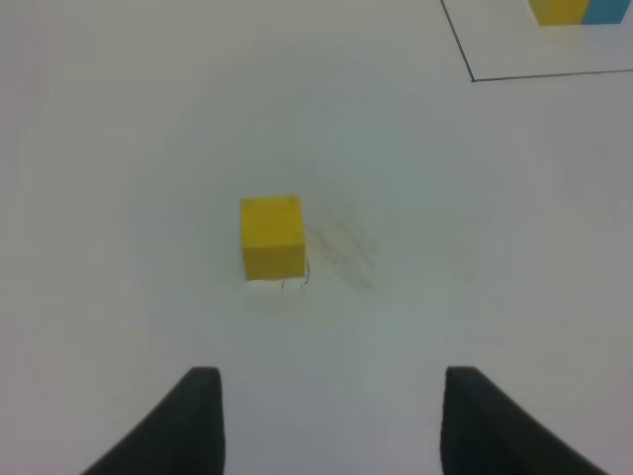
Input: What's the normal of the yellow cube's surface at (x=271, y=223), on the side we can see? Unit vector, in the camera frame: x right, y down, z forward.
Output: (-0.03, -0.53, -0.85)
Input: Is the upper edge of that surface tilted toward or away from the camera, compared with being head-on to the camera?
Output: away
